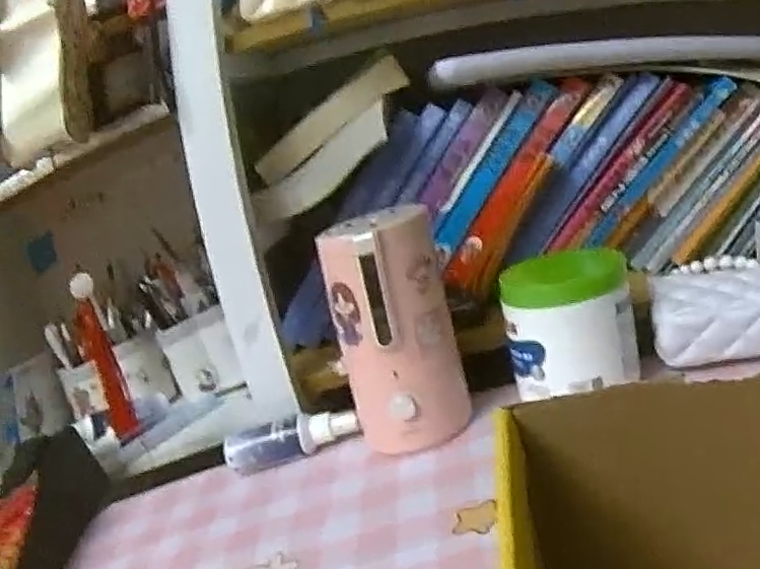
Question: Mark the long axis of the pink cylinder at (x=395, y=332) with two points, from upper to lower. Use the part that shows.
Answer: (x=369, y=213) and (x=427, y=450)

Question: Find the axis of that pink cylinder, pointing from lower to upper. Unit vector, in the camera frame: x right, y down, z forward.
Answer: (-0.26, -0.94, -0.20)

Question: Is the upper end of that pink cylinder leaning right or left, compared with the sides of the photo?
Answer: Left

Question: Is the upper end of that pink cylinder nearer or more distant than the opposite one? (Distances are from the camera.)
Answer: Nearer

